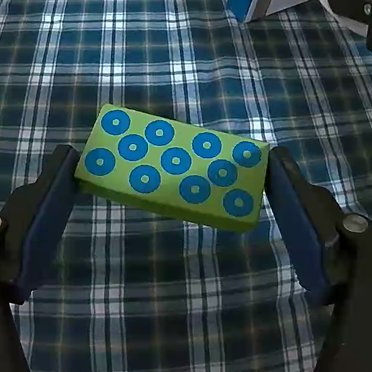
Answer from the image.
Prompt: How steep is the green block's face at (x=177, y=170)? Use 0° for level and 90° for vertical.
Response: 3 deg

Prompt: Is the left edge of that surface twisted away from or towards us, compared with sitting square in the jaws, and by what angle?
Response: Towards us by 1 deg

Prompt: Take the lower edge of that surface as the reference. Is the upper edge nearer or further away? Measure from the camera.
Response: Further away

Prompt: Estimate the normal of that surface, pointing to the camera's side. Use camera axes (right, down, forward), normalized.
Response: (0.06, -0.32, -0.95)

